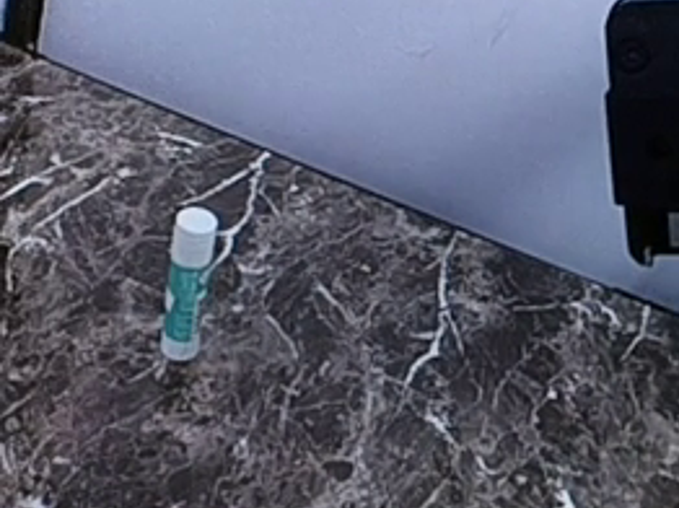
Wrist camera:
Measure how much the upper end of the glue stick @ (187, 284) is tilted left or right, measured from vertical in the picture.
9 degrees right

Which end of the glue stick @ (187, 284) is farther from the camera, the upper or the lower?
The lower end

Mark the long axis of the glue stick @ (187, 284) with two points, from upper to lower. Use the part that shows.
(200, 208) and (177, 360)

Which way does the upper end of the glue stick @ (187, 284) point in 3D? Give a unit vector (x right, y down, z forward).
(0.24, -0.82, -0.53)

